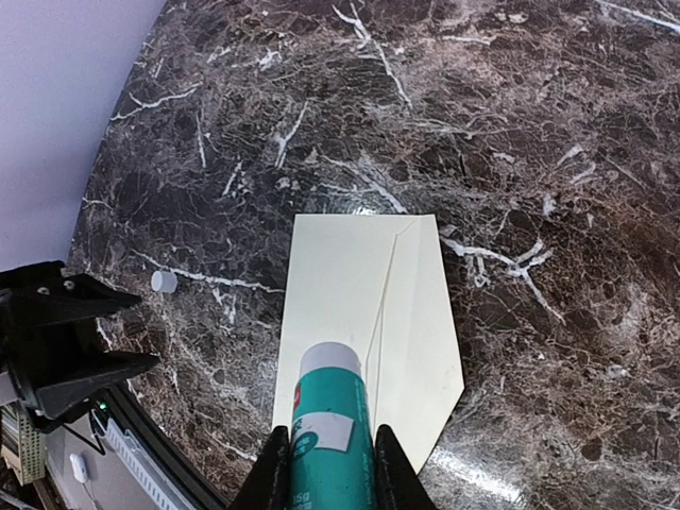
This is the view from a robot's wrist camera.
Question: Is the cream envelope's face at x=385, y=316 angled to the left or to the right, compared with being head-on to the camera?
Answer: To the left

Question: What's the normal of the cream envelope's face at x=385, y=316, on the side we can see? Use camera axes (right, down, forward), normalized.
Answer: (-0.47, -0.11, -0.87)

